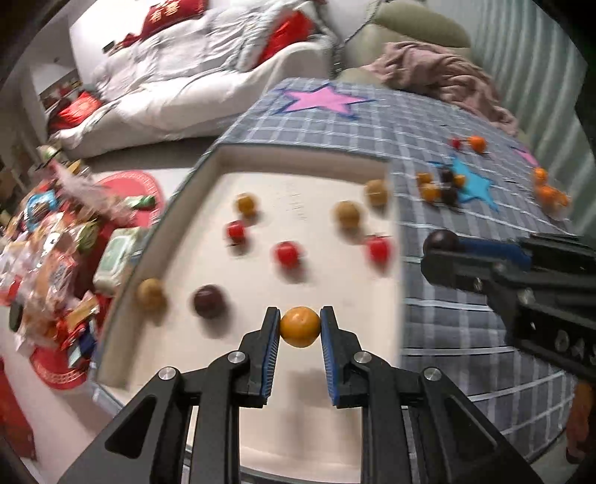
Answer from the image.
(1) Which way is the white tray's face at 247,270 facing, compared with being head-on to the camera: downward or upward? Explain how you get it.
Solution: Normal (right, down, forward): [-0.02, -0.57, -0.82]
Result: Up.
